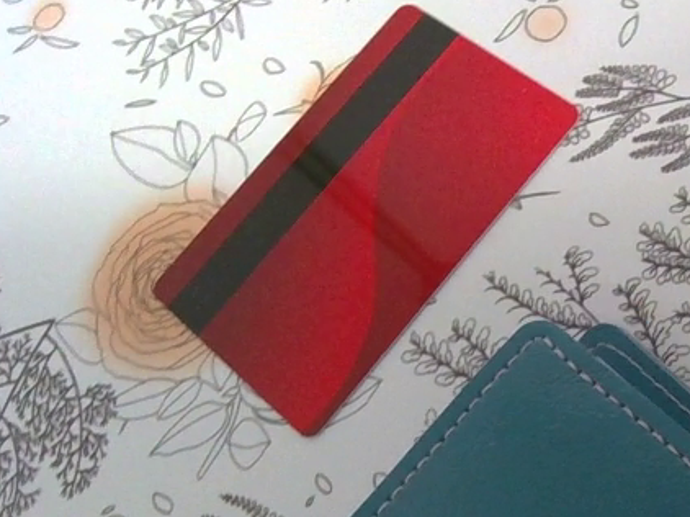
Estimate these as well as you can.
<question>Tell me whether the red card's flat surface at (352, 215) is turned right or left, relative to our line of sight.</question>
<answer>Left</answer>
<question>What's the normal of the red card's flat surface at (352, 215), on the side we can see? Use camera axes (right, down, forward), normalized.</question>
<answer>x=-0.49, y=-0.36, z=-0.79</answer>
